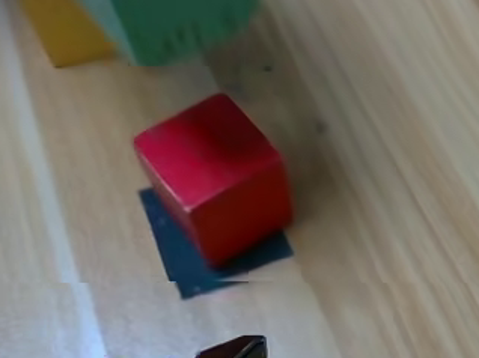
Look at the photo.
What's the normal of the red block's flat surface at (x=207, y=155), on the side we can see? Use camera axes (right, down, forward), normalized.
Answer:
x=-0.19, y=-0.59, z=-0.78
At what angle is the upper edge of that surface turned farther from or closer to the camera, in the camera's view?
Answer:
39° farther.
